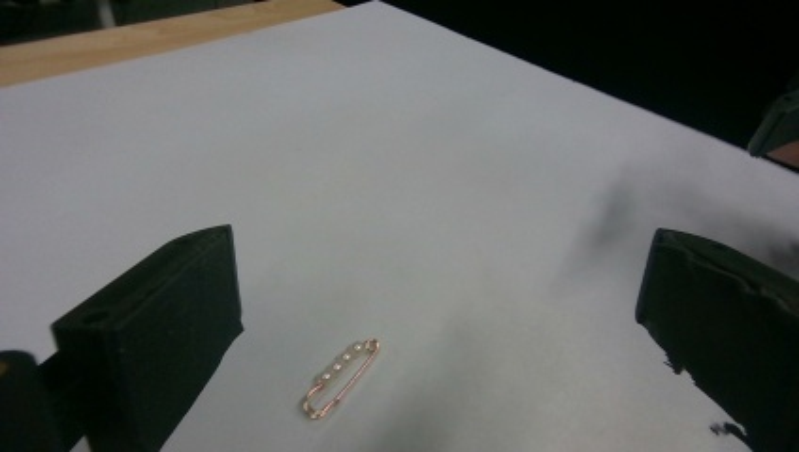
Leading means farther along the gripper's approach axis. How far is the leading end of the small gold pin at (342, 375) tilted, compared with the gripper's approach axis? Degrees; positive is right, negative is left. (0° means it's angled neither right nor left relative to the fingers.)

35

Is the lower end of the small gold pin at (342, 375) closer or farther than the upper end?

Closer.

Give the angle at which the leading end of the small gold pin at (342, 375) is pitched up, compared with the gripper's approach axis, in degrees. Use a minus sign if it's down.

17

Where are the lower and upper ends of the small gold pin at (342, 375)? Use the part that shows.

(307, 414) and (375, 339)

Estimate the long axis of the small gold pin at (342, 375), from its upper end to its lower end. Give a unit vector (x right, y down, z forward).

x=-0.55, y=0.48, z=-0.68

